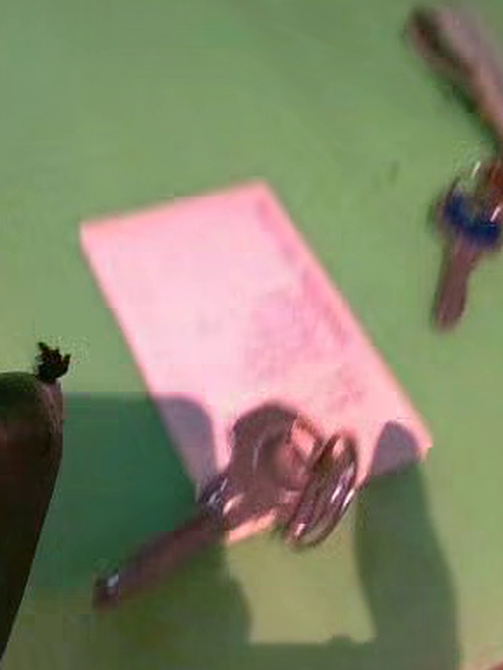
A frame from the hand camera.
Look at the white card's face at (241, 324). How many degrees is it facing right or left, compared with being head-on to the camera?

Right by 11 degrees

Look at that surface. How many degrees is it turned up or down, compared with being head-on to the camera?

Up by 35 degrees

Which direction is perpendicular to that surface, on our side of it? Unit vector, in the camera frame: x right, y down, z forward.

[0.17, -0.56, -0.81]

